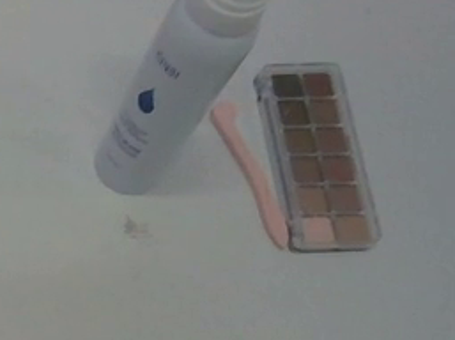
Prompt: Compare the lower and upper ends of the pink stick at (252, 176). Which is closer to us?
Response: The lower end

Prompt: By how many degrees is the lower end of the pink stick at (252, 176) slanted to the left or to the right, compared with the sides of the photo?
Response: To the right by 26 degrees

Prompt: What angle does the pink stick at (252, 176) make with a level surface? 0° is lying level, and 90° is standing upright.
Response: 0 degrees

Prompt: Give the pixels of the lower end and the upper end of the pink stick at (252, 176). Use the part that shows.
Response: (288, 248) and (216, 103)

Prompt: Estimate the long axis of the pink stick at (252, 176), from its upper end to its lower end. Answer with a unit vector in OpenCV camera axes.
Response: (0.43, 0.83, -0.35)

